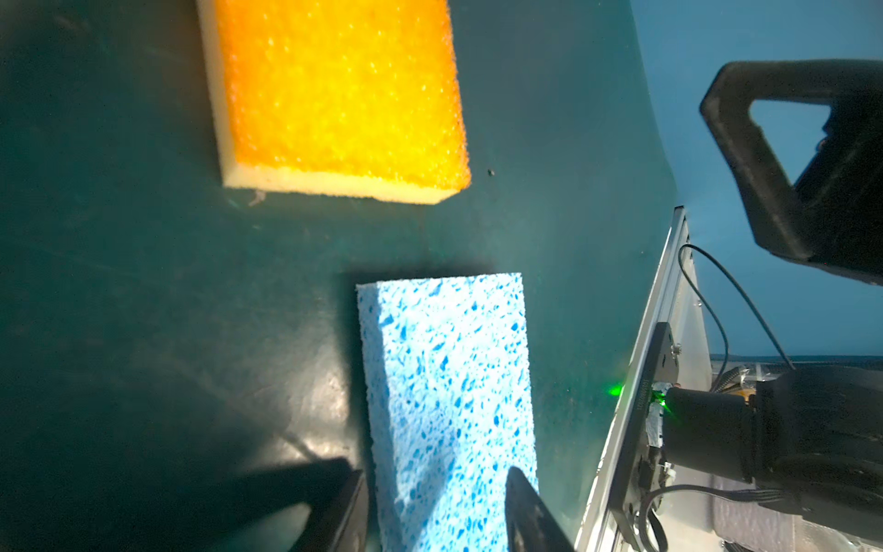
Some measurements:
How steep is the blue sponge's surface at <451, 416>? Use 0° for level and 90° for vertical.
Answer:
1 deg
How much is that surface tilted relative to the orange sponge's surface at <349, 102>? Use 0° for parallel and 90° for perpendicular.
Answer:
1 deg
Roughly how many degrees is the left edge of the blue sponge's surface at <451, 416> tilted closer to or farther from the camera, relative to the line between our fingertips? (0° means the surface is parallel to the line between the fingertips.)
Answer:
39 deg closer to the camera
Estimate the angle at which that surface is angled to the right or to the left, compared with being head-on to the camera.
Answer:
44 deg to the right
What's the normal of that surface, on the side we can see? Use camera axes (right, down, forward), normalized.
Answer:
[0.66, -0.09, -0.75]
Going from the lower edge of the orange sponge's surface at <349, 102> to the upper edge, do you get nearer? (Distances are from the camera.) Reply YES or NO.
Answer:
NO
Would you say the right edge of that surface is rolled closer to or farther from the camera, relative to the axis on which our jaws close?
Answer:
farther from the camera
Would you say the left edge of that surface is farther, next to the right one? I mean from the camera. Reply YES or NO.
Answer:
NO
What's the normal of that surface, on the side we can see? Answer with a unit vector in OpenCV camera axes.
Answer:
[0.67, -0.08, -0.74]
